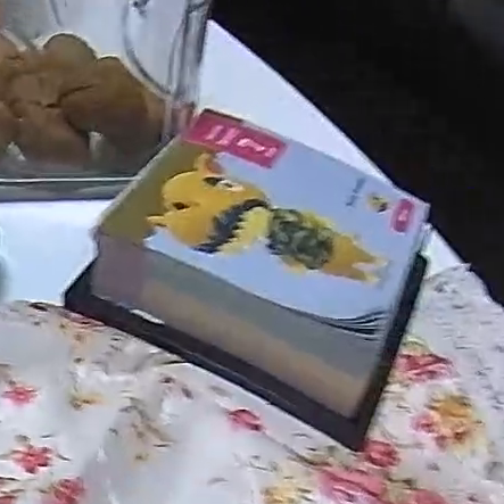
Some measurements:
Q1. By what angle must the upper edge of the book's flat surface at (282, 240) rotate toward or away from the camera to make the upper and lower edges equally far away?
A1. Turn it 56 deg toward the camera.

